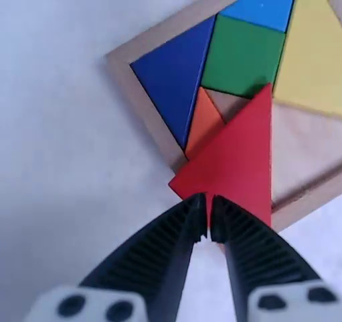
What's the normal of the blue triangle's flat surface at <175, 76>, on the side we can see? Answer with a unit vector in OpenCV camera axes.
(-0.10, 0.01, -0.99)
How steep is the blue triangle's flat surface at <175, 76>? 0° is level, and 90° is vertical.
3 degrees
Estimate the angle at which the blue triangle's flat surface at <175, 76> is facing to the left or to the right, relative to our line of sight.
5 degrees to the left
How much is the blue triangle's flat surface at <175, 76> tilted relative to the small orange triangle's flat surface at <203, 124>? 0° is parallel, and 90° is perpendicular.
2 degrees
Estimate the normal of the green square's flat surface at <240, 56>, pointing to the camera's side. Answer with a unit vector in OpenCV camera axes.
(-0.08, 0.03, -1.00)
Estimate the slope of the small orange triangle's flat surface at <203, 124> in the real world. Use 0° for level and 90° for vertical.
2 degrees
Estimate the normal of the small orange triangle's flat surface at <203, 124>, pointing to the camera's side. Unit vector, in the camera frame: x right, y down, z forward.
(-0.09, 0.04, -0.99)
